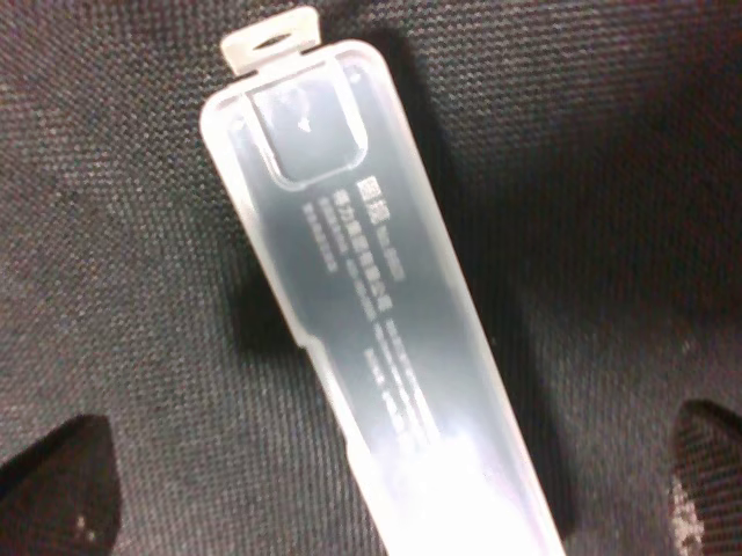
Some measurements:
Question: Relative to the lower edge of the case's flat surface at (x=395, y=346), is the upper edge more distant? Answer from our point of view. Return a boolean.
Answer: false

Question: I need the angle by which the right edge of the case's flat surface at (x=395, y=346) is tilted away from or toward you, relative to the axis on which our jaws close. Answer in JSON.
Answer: {"direction": "away", "degrees": 4}

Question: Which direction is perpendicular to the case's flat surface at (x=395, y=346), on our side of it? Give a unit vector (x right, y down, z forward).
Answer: x=0.07, y=0.33, z=-0.94

